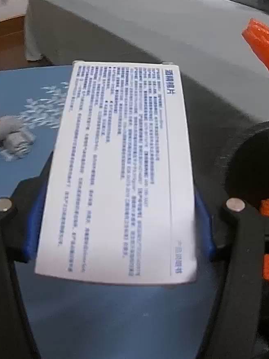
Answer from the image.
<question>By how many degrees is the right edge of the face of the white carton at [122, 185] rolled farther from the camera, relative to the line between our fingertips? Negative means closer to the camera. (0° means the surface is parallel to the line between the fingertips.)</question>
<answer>0</answer>
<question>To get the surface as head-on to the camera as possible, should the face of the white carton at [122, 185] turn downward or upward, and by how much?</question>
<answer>turn it down by 19°</answer>
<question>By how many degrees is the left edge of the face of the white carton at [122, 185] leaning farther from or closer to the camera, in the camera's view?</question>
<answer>closer by 2°</answer>
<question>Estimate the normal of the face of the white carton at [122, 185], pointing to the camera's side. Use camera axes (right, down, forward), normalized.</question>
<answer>[0.07, -0.35, -0.93]</answer>
